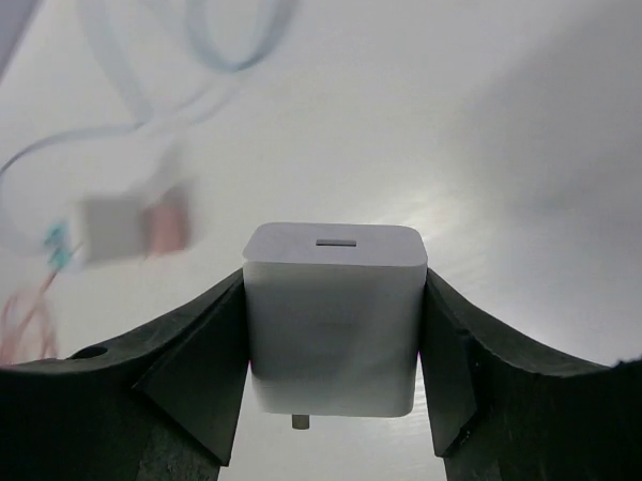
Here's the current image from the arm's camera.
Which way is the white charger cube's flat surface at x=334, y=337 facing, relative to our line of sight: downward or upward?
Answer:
Down
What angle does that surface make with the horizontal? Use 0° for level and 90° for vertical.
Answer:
34°
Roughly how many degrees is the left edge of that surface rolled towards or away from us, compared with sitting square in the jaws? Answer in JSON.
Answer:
{"direction": "away", "degrees": 1}
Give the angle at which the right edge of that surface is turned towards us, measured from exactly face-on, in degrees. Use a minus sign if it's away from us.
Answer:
5
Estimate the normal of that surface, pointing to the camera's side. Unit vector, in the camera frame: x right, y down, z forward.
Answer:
(-0.10, 0.37, -0.92)
